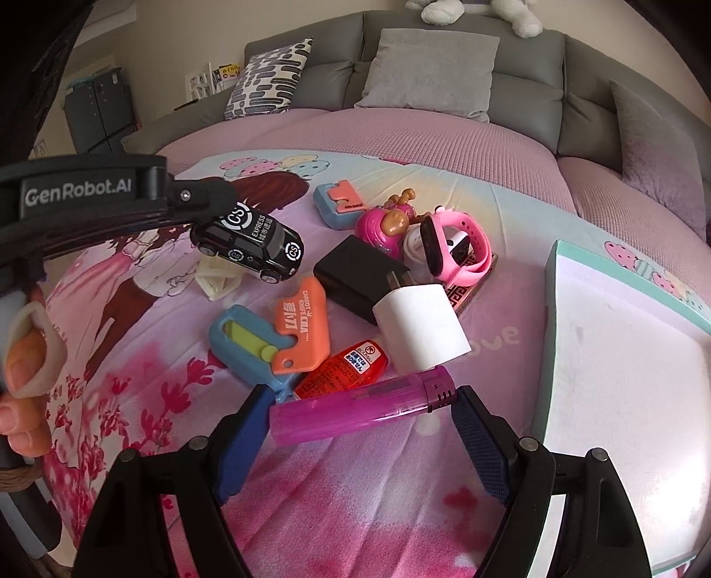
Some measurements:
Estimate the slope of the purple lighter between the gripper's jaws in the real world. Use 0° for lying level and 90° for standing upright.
0°

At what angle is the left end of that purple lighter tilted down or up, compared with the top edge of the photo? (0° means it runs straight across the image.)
14° down

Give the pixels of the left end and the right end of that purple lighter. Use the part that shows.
column 268, row 428 and column 454, row 381

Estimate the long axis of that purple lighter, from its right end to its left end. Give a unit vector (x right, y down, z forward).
x=-0.97, y=0.22, z=-0.10

